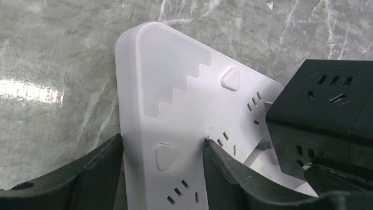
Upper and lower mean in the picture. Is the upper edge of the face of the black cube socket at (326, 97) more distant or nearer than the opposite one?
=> More distant
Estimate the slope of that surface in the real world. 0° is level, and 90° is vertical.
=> 73°
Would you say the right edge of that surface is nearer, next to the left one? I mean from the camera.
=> Yes
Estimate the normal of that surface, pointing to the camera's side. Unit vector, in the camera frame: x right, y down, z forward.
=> [-0.51, -0.67, -0.54]
